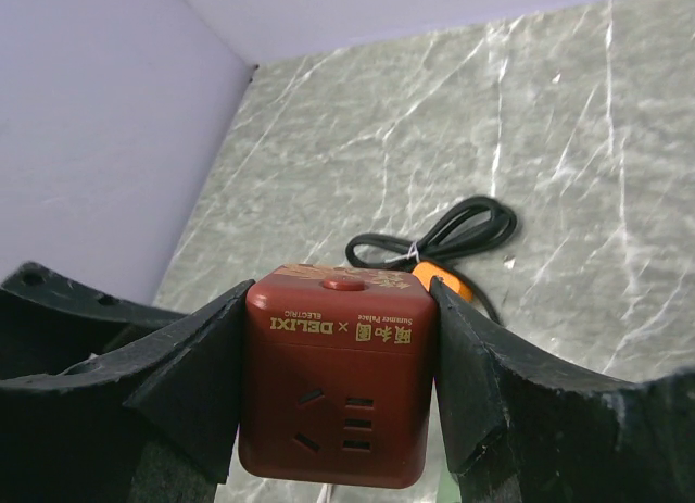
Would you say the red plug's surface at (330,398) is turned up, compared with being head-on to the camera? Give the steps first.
Normal (right, down, forward): (-0.04, 0.11, -0.99)
Result: no
